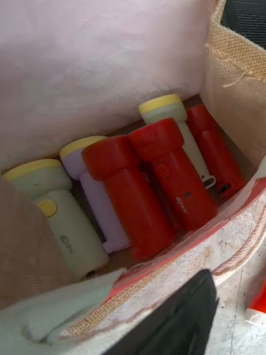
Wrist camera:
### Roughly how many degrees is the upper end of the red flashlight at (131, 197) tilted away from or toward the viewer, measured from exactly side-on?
3 degrees away

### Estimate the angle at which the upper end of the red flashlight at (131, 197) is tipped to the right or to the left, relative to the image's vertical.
26 degrees left

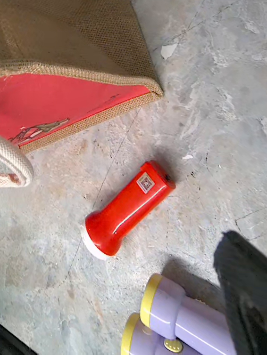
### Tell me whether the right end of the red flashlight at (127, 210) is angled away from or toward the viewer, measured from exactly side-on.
toward

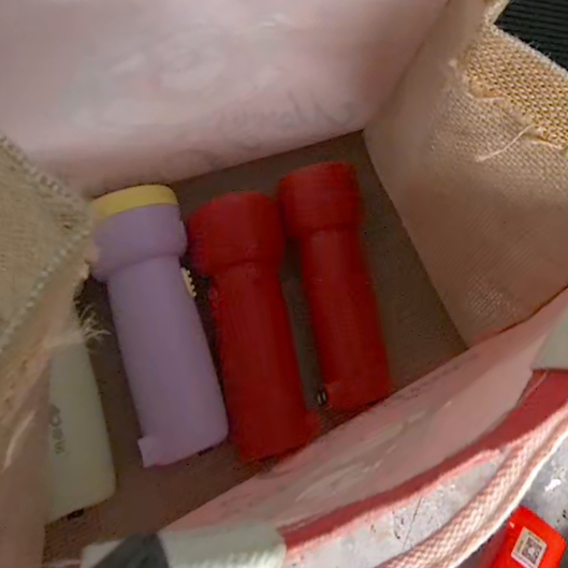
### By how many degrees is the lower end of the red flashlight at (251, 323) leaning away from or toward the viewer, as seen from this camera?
2 degrees toward

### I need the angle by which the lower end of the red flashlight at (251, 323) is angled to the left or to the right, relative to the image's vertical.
9 degrees right

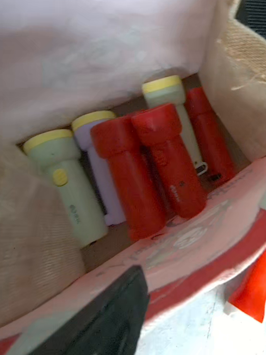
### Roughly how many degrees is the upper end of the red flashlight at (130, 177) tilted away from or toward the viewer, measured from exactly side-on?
4 degrees toward

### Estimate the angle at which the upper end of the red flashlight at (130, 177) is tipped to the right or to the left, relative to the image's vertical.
20 degrees left

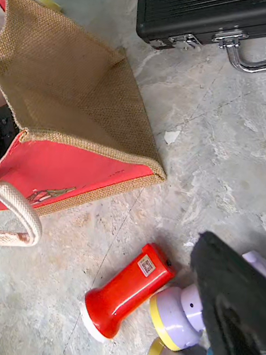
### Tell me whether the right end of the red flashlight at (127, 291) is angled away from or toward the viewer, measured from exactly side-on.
toward

